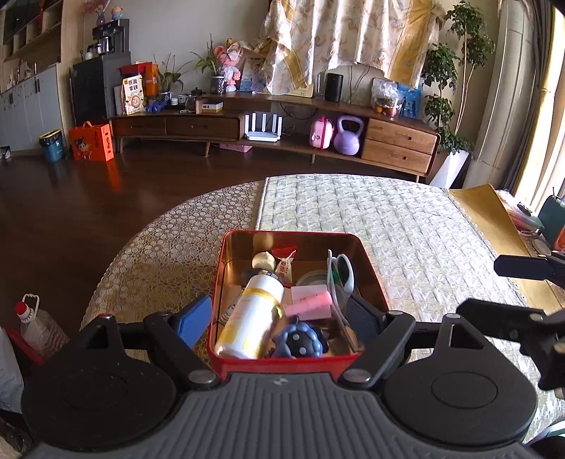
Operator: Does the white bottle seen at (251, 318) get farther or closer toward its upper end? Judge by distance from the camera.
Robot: farther
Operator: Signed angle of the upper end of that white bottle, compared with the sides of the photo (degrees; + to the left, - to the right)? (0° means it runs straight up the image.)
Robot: -24
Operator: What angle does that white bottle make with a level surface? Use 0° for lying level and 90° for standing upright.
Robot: 0°
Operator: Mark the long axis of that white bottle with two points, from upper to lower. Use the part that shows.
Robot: (271, 273) and (232, 362)
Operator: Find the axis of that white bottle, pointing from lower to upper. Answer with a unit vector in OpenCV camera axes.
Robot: x=0.26, y=-0.57, z=0.78
